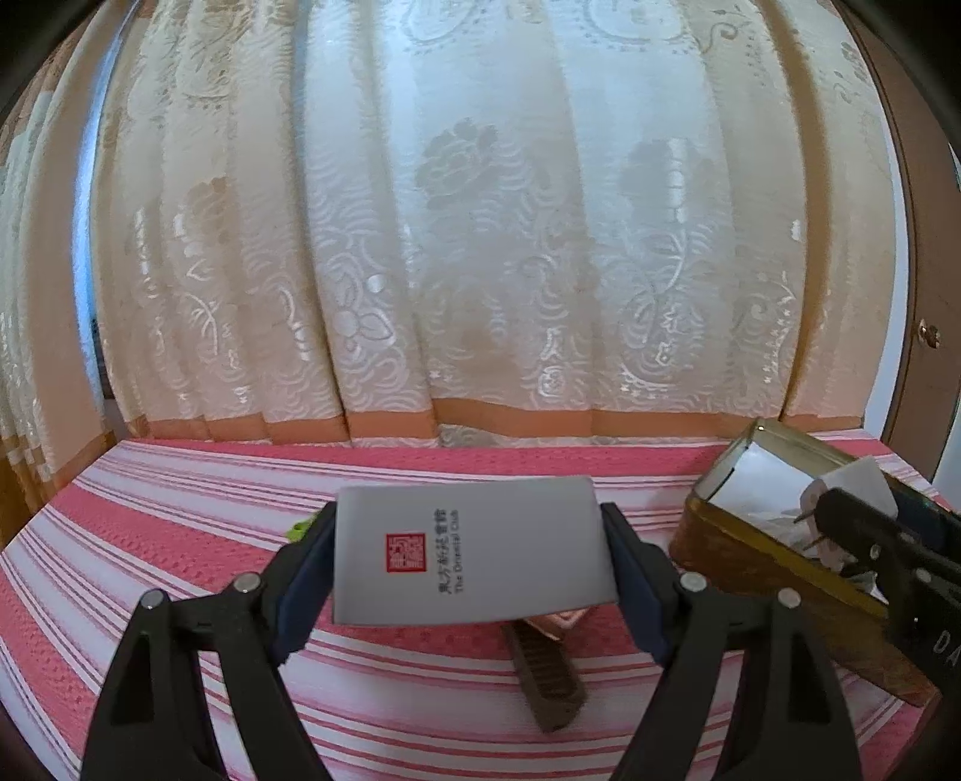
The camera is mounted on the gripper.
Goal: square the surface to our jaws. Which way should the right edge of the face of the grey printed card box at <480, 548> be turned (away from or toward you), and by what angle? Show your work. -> Normal (right, down, forward): x=0.06, y=-0.63, z=-0.78
Line between the fingertips: x=1.00, y=0.01, z=0.04
Result: turn it toward me by 1°
